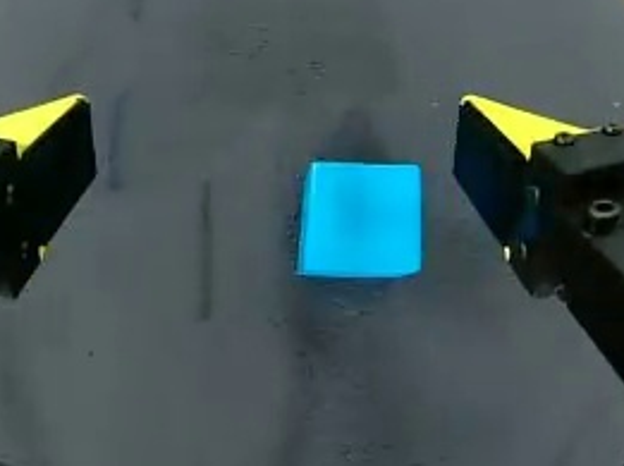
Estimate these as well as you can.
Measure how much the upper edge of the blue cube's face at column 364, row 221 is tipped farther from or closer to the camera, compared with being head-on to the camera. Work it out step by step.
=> Normal (right, down, forward): x=0.07, y=-0.07, z=-1.00
Result: 5° farther
